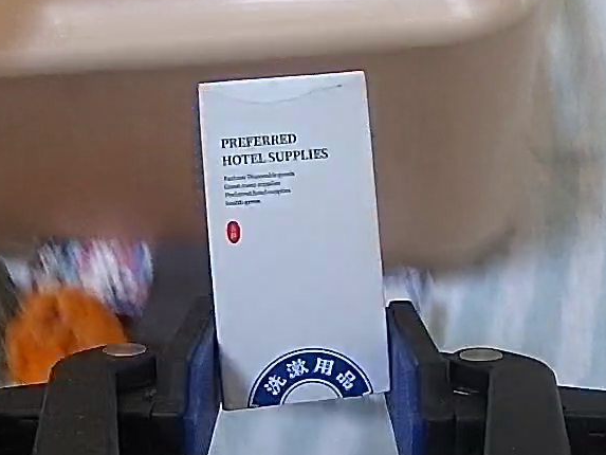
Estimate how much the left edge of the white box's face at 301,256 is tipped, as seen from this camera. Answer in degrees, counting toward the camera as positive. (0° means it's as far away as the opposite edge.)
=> 0
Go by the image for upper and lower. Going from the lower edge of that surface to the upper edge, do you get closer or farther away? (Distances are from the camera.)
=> Farther away.
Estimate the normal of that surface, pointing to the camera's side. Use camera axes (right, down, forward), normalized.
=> [0.00, -0.24, -0.97]
